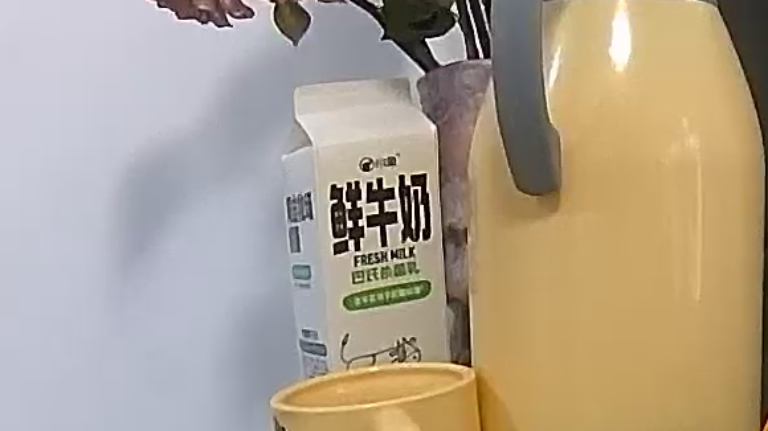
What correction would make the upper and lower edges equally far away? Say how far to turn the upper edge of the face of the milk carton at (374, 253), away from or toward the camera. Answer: Turn it toward the camera by 1 degree
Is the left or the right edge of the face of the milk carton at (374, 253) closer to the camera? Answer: Left
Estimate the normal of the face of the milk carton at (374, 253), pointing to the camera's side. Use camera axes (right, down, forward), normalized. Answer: x=0.29, y=-0.05, z=-0.95
